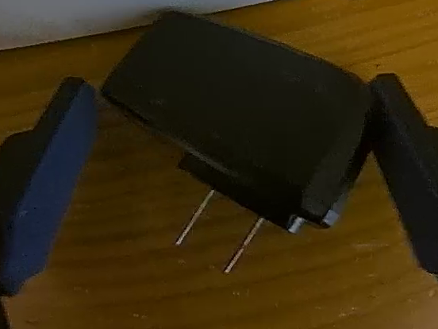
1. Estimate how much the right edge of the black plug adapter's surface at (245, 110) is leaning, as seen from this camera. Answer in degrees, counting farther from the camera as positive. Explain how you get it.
Normal (right, down, forward): [-0.09, -0.24, -0.97]
Result: -3
